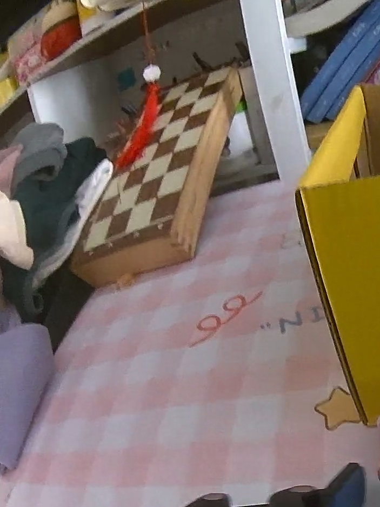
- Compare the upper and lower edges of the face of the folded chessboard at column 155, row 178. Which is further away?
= The upper edge.
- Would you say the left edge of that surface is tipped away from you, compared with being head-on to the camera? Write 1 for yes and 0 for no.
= 1
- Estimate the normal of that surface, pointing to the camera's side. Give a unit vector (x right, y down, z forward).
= x=-0.53, y=-0.51, z=-0.68
